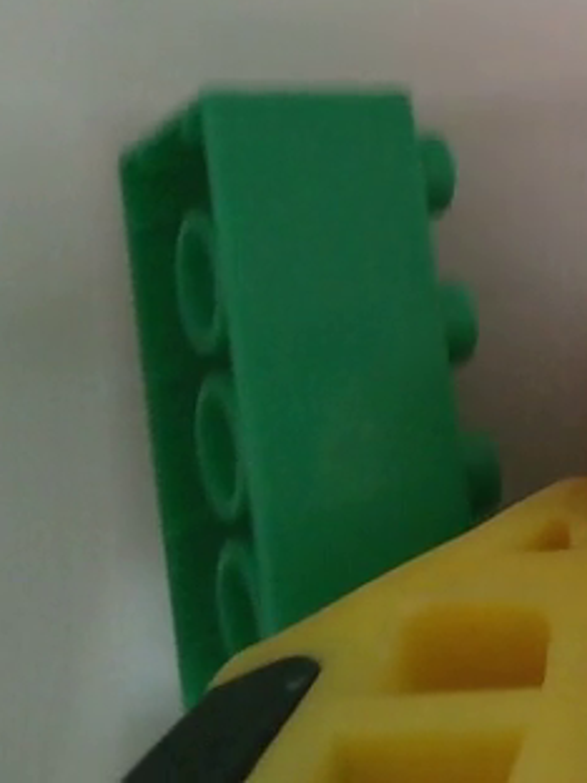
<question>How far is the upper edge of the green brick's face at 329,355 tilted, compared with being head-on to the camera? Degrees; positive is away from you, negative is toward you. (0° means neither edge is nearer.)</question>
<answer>-2</answer>
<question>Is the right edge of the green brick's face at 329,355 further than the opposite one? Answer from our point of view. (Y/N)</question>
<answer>Y</answer>
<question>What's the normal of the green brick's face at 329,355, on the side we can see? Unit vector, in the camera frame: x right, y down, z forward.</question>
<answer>(0.14, 0.07, -0.99)</answer>
